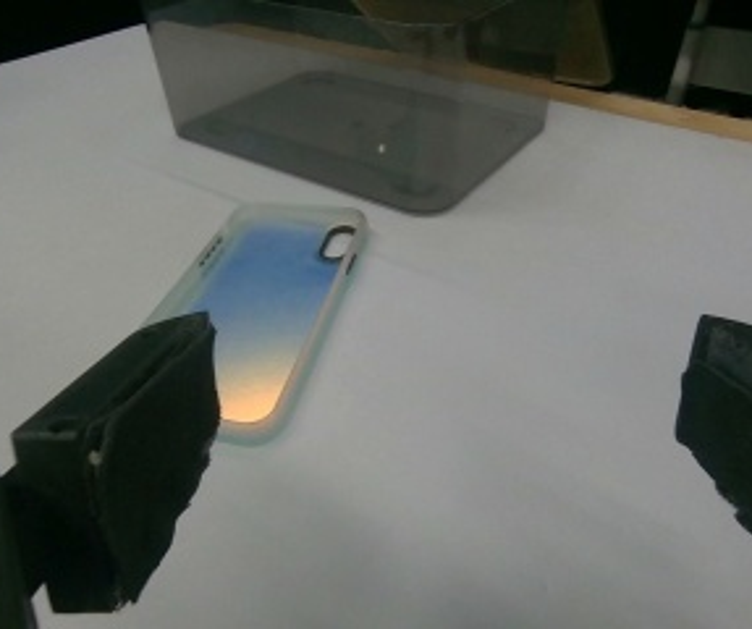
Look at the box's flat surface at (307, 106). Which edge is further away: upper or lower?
lower
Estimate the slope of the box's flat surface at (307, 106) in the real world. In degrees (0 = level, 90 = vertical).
90 degrees
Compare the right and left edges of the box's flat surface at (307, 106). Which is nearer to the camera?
right
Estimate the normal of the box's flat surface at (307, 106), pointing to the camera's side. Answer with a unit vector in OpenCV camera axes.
[-0.58, 0.55, -0.60]
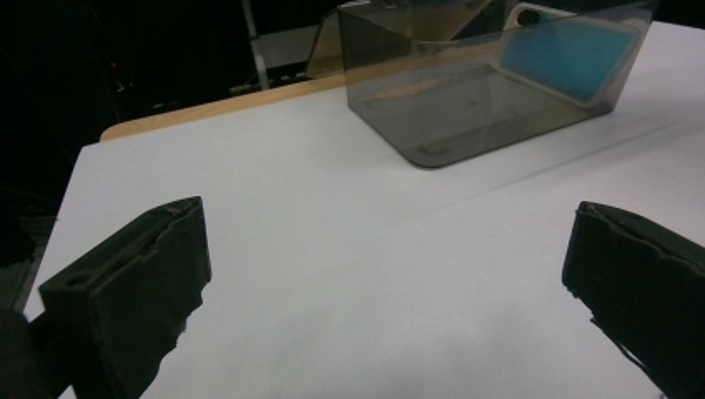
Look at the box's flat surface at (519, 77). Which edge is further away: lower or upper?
lower
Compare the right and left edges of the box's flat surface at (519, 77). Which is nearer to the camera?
left
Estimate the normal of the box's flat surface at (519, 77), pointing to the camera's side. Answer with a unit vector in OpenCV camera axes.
[0.38, 0.56, -0.73]
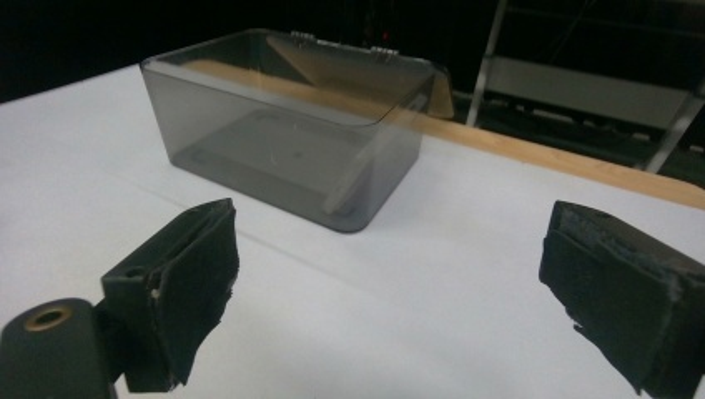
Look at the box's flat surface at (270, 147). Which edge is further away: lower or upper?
lower
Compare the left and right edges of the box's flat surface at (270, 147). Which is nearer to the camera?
right
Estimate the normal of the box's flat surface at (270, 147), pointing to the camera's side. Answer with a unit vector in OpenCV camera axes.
[-0.46, 0.53, -0.71]
